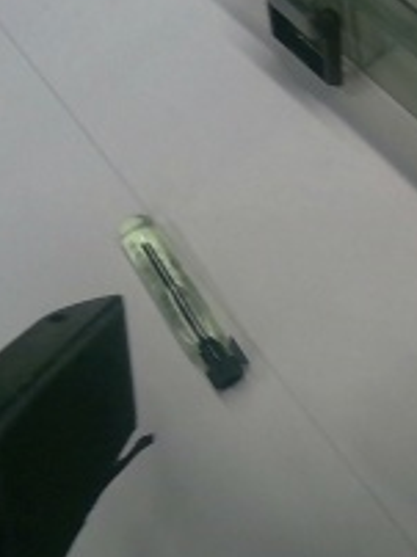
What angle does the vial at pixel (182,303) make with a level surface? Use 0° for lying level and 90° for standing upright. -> 4 deg
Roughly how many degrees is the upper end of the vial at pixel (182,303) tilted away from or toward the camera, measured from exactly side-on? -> away from the camera by 32 deg
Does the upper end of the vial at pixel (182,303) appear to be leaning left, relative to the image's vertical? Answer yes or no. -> yes
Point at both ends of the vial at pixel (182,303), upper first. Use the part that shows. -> (127,219) and (235,383)
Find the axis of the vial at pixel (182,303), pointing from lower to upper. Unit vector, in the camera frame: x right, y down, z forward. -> (-0.48, -0.70, 0.52)
